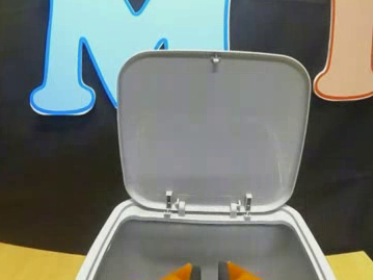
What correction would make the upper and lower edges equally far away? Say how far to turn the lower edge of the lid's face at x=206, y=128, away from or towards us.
turn it 23 deg towards us
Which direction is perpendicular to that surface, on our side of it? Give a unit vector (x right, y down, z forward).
(-0.08, 0.42, -0.90)
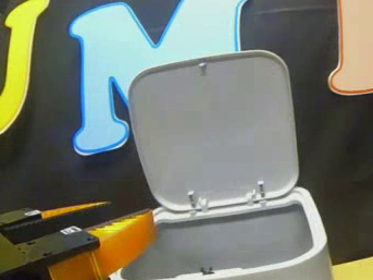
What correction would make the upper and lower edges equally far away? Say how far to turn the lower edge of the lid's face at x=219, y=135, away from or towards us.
turn it 17 deg towards us
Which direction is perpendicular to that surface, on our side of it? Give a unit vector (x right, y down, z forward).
(-0.22, 0.30, -0.93)
